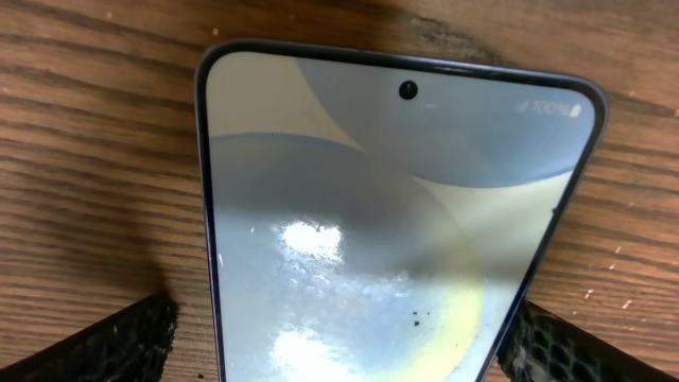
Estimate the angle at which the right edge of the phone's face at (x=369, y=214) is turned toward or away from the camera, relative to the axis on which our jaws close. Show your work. Normal (right, down, forward): x=0.00, y=0.43, z=-0.90
Line between the fingertips: x=1.00, y=0.01, z=0.00
Result: 0 degrees
